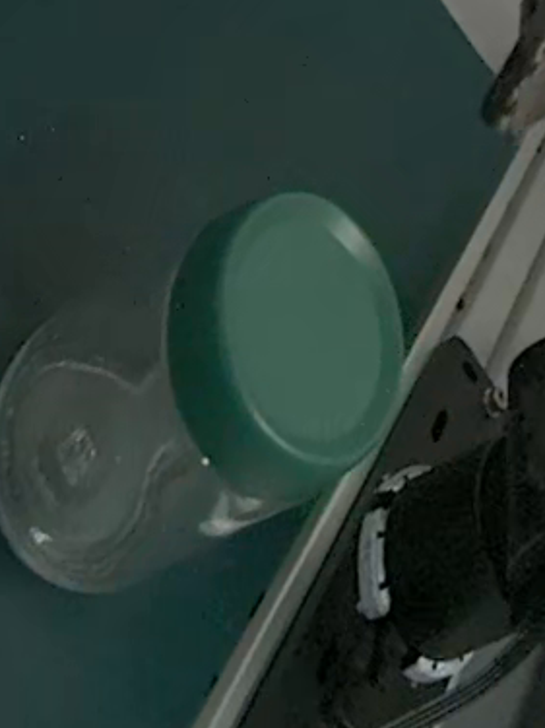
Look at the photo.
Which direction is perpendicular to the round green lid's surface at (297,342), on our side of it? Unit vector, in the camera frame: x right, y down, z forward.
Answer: [0.67, -0.27, -0.69]
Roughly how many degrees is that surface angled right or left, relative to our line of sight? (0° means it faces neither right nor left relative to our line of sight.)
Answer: 45 degrees right
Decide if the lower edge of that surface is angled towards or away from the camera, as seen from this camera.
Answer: towards
